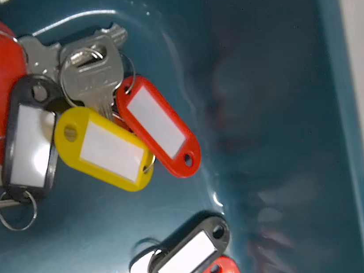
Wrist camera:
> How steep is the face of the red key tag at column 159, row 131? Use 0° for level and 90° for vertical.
3°
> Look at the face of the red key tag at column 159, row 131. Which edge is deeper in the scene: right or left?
the right edge
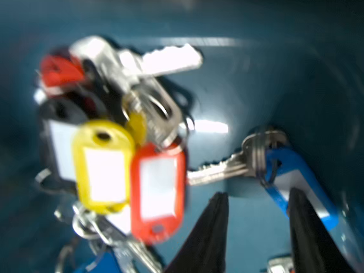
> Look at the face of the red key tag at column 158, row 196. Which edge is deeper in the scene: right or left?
the left edge
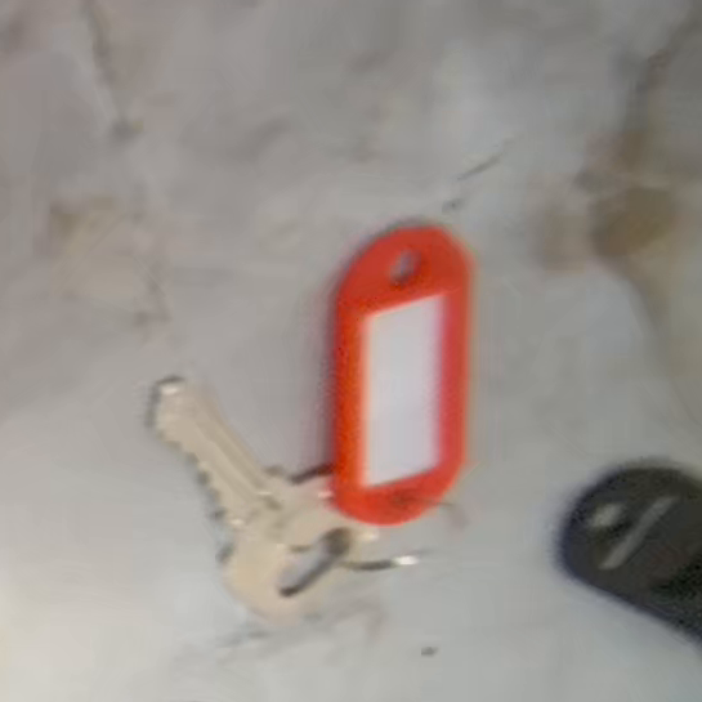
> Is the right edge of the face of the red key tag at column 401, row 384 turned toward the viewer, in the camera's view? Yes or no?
no
